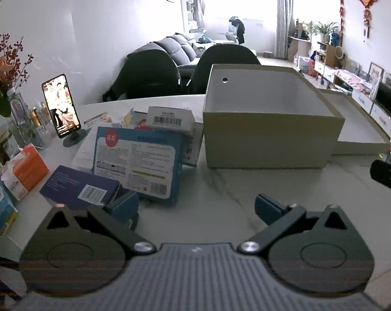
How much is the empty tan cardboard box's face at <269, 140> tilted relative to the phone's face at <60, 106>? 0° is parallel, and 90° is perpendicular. 43 degrees
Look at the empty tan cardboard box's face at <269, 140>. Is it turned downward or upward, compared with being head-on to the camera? down
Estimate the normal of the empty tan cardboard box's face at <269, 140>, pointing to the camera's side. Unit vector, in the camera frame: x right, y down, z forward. x=-0.13, y=0.69, z=-0.71
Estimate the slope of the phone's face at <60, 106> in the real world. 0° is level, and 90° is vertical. 78 degrees
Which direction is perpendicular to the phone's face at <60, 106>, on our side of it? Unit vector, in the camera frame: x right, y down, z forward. x=0.53, y=0.36, z=-0.77
